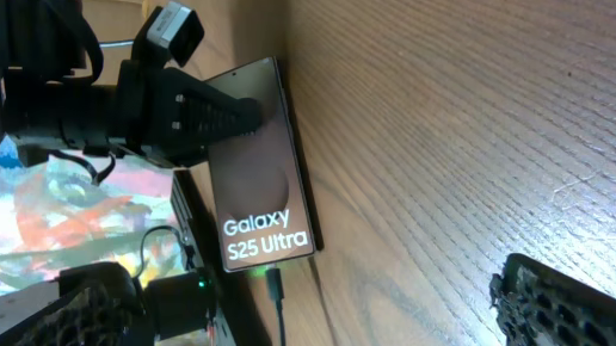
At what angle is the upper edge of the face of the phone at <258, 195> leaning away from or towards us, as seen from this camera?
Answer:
1° away
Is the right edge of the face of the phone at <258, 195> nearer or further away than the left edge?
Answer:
nearer
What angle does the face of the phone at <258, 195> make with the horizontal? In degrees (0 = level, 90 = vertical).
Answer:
40°
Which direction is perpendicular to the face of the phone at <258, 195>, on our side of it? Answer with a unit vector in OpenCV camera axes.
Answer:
x=-0.32, y=-0.07, z=-0.94
